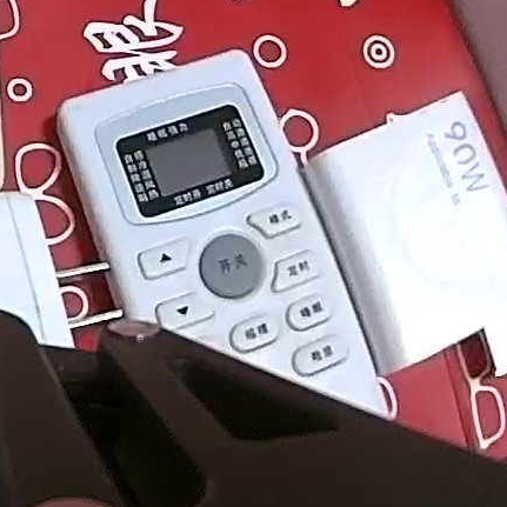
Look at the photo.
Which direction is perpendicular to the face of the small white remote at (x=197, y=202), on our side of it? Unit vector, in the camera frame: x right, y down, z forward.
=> x=0.29, y=-0.31, z=-0.91
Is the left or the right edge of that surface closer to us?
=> Left.
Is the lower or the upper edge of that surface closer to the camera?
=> Lower.
